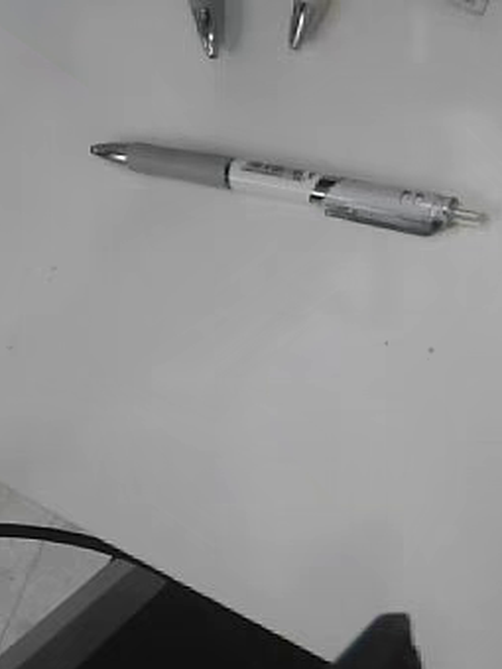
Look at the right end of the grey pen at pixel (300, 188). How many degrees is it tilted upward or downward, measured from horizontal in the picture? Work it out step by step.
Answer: Ends: right (484, 225); left (91, 146)
Result: 11 deg down
